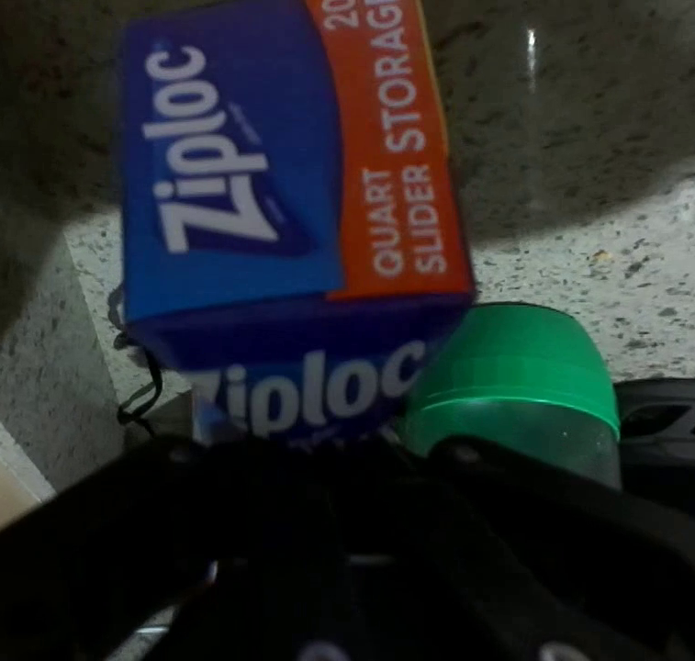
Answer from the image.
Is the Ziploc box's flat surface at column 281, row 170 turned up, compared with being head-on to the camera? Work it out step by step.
Normal (right, down, forward): (0.20, -0.33, -0.92)
Result: Yes

